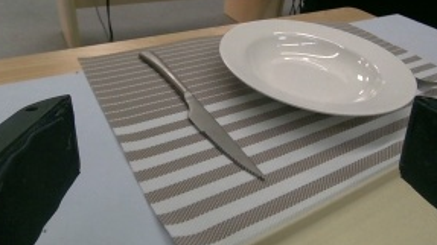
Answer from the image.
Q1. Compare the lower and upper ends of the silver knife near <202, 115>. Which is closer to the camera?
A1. lower

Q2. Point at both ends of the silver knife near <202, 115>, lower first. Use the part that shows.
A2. <259, 182> and <145, 49>

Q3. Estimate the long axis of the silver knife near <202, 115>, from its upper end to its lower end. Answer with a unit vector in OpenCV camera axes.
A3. x=0.53, y=0.59, z=-0.62

